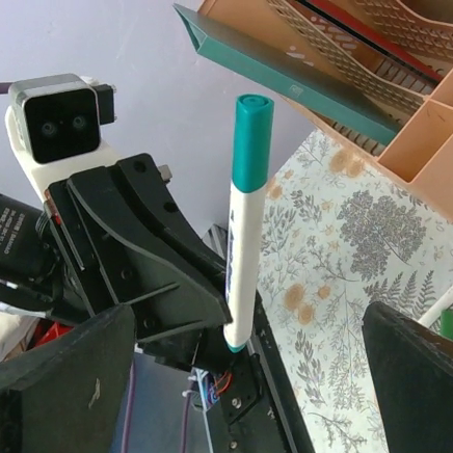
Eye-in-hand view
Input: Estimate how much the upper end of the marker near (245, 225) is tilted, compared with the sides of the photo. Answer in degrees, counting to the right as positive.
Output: 4
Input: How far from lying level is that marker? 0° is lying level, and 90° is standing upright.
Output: 38°
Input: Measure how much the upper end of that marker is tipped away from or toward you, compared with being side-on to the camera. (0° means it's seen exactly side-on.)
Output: Toward by 43°
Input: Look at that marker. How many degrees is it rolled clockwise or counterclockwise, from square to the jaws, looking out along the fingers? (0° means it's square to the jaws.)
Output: CW by 4°
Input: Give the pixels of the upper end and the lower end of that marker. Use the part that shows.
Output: (254, 95) and (237, 351)
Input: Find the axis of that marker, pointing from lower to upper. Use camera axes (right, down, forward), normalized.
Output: [0.02, -0.77, -0.64]
